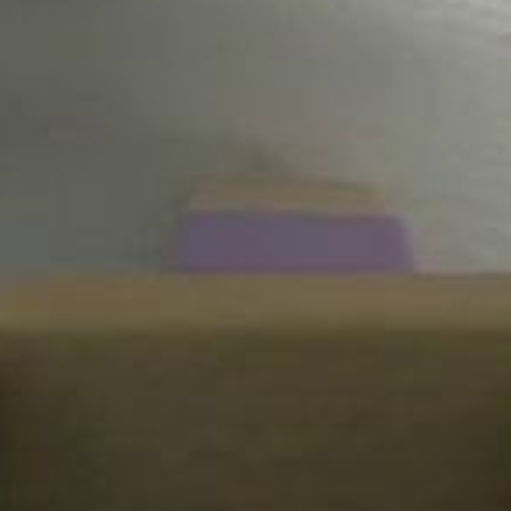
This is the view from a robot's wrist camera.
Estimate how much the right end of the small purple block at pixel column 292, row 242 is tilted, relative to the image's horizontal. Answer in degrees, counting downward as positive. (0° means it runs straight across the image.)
2

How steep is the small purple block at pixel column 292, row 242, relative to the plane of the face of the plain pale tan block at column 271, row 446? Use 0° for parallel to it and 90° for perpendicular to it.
4 degrees.

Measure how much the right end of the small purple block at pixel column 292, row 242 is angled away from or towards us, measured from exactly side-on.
Away by 3 degrees.

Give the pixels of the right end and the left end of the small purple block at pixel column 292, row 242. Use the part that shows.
column 411, row 245 and column 173, row 238

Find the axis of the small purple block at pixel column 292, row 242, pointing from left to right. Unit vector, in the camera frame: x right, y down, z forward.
(1.00, 0.03, 0.03)

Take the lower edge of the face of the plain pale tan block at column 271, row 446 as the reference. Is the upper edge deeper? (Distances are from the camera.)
No.

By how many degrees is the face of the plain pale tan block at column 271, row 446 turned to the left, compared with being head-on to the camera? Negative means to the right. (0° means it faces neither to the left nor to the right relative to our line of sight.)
3

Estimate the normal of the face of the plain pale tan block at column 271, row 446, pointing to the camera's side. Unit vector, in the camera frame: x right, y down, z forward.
(-0.05, 0.28, -0.96)

